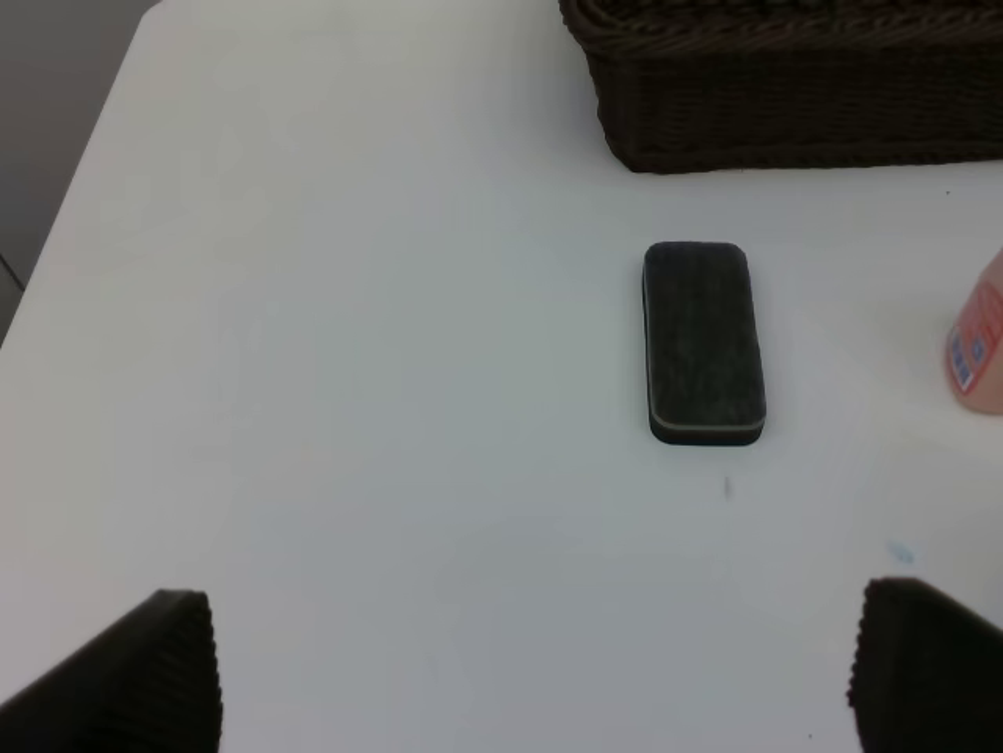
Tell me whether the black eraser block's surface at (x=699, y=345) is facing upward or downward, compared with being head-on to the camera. up
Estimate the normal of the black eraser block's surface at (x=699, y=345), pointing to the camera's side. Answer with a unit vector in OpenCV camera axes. [-0.06, -0.58, -0.81]
